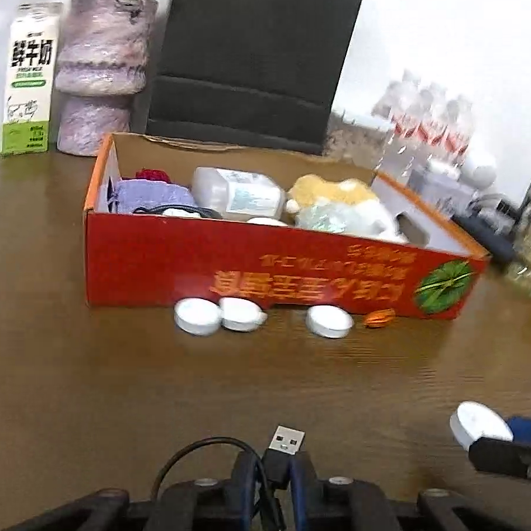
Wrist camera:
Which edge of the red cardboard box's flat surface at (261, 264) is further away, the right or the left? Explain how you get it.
Normal (right, down, forward): [0.24, 0.55, -0.80]
Result: the right edge
